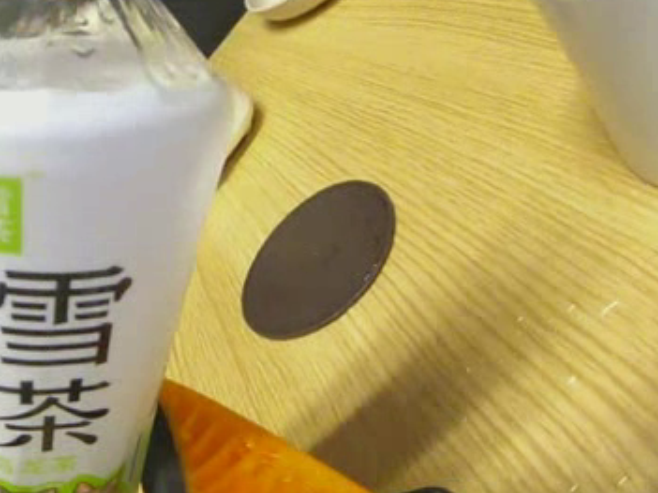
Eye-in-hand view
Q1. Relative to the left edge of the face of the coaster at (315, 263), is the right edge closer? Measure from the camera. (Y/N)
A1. Y

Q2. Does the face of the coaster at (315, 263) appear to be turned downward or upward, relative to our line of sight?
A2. up

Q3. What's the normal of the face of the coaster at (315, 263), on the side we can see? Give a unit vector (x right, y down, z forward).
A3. x=-0.61, y=-0.48, z=-0.63

